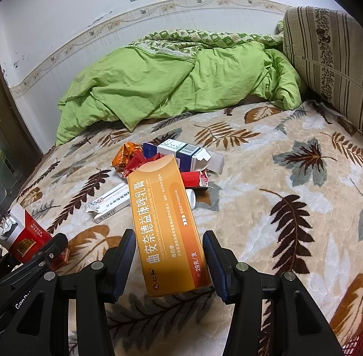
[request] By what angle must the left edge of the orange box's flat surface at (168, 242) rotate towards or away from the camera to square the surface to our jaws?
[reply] Turn it towards the camera by 17°
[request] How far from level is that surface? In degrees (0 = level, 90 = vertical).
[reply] 22°
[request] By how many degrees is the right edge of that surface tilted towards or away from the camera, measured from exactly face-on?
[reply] Towards by 17°
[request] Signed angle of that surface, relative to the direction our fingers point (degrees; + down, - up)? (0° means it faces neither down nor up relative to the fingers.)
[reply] -40
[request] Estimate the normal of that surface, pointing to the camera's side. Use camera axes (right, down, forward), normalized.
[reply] x=-0.22, y=-0.46, z=-0.86
